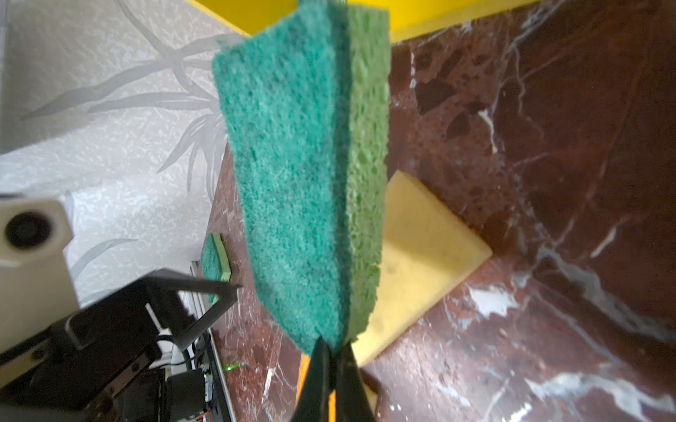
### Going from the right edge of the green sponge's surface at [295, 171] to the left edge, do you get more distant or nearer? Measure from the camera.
More distant

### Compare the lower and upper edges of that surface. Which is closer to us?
Upper

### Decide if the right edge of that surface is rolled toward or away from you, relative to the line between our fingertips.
Toward

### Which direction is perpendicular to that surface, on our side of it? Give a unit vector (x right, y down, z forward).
(-0.73, 0.26, -0.63)

